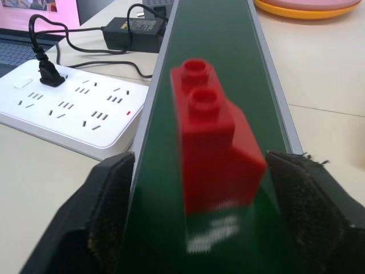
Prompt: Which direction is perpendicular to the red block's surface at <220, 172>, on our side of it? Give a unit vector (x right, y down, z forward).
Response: (0.11, 0.60, -0.79)

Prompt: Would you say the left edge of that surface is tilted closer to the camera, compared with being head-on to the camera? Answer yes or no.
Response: yes

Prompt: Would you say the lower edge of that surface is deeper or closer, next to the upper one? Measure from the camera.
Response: deeper

